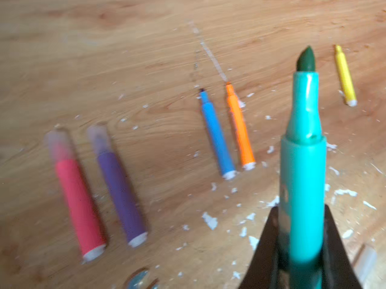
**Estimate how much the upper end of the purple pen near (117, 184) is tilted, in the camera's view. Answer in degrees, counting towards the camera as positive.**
-23

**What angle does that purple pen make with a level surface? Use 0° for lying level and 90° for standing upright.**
1 degree

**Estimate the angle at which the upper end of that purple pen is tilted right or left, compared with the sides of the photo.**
22 degrees left

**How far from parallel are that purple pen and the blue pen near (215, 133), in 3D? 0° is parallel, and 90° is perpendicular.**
12 degrees

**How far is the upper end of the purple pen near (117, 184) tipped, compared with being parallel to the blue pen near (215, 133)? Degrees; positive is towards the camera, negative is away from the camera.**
-5

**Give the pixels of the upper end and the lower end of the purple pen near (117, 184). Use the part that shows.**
(93, 125) and (141, 243)

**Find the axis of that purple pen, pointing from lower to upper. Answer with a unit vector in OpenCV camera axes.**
x=-0.46, y=-0.81, z=0.38

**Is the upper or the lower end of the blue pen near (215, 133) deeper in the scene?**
the upper end

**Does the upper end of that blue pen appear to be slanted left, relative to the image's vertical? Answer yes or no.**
yes

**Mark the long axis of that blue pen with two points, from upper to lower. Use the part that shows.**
(201, 89) and (230, 179)

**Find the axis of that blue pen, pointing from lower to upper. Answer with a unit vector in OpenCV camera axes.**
x=-0.28, y=-0.90, z=0.34

